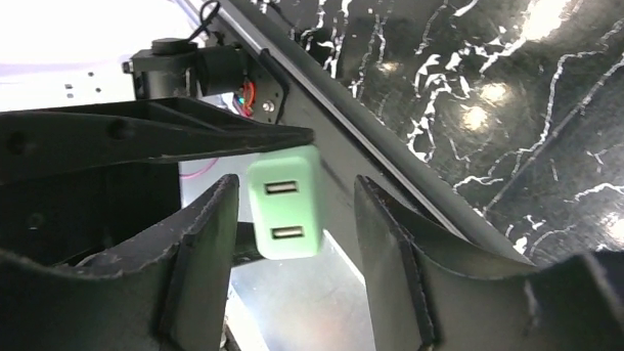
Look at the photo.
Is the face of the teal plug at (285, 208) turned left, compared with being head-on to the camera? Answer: yes
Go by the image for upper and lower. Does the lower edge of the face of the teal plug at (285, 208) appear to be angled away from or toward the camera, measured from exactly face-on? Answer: away
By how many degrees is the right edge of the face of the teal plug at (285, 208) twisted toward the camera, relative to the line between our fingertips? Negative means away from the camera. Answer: 9
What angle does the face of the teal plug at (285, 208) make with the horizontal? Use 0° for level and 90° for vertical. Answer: 44 degrees
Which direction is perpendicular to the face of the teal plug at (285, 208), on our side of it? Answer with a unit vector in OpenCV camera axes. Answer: [-0.12, 0.19, -0.97]
